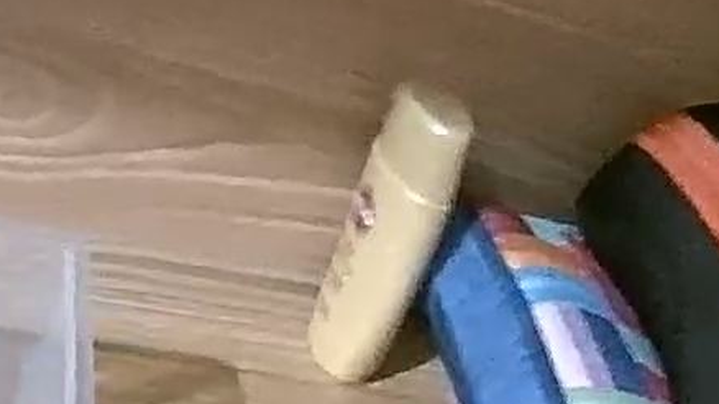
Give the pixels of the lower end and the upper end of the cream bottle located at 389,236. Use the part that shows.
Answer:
334,380 and 436,89
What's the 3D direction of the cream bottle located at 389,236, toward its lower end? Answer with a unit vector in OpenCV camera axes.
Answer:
x=-0.30, y=0.85, z=0.43
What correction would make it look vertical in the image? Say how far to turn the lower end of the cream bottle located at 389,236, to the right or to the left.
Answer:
turn it right by 19°
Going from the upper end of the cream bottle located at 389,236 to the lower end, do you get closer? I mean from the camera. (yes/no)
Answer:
no
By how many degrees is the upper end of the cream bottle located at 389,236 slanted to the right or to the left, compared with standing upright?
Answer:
left by 3°
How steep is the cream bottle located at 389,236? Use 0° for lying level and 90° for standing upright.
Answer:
87°
